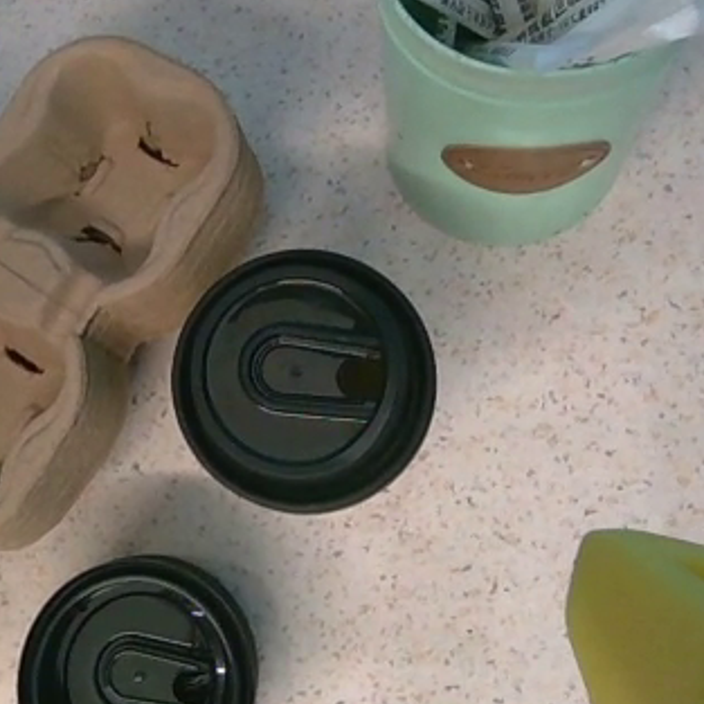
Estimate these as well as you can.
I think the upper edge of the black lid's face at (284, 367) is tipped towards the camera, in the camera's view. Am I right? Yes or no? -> no
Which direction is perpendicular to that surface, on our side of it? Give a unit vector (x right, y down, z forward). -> [-0.07, -0.23, -0.97]
